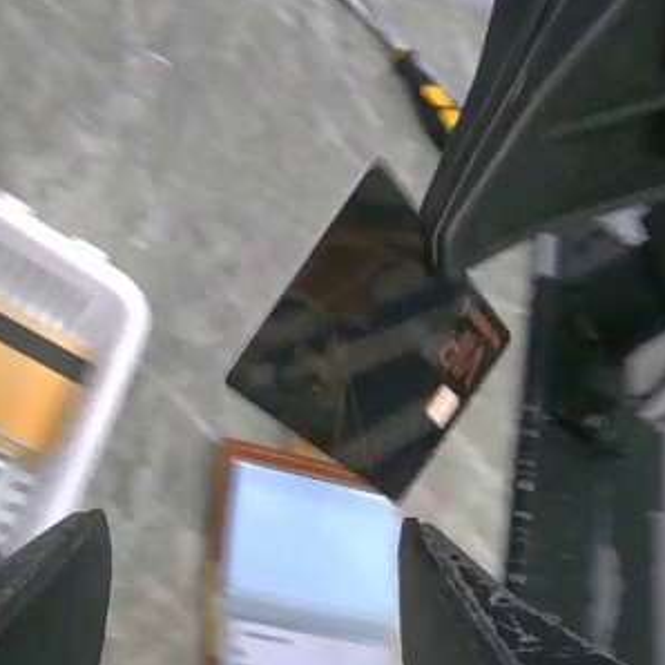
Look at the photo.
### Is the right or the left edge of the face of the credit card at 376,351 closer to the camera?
Left

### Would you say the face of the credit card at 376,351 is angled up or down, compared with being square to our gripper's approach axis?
Up

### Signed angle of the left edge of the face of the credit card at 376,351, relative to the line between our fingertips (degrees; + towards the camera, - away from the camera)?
38

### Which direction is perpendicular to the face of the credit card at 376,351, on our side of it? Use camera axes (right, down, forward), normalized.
x=0.64, y=0.26, z=-0.72

